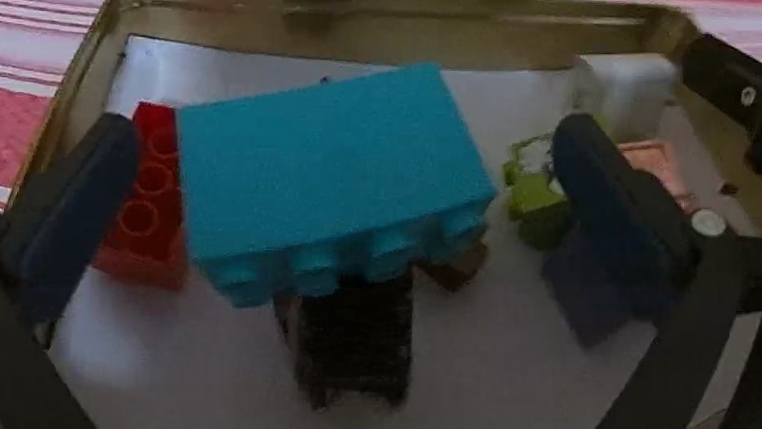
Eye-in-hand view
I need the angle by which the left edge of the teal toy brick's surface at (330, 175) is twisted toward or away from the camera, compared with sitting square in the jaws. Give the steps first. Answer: Normal (right, down, forward): (0.01, -0.39, -0.92)
Line between the fingertips: (1.00, -0.02, 0.08)
Result: 3 deg away.
